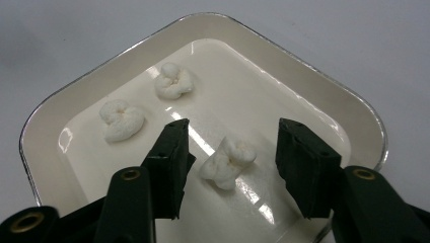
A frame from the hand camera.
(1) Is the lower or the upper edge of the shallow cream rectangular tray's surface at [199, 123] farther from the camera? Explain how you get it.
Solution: Normal (right, down, forward): [-0.11, -0.51, -0.85]
Result: upper
